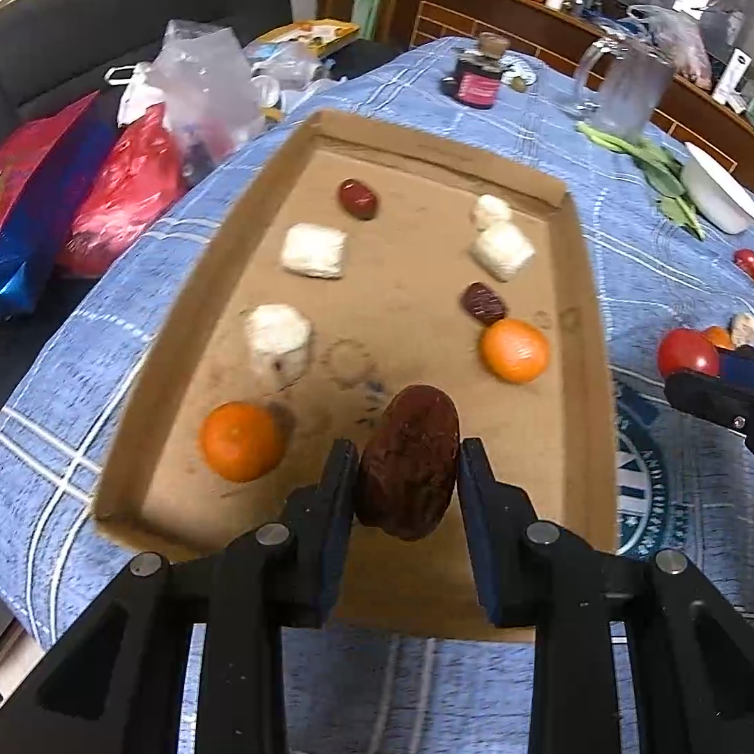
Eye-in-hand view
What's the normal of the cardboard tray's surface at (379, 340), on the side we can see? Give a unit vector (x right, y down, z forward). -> (0.18, -0.47, -0.86)
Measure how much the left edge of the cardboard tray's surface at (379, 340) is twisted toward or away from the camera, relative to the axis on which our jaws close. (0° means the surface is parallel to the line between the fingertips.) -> 13° toward the camera
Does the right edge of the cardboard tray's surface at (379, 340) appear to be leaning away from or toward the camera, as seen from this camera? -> away from the camera
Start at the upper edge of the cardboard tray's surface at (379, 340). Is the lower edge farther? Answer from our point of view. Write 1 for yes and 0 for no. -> 0
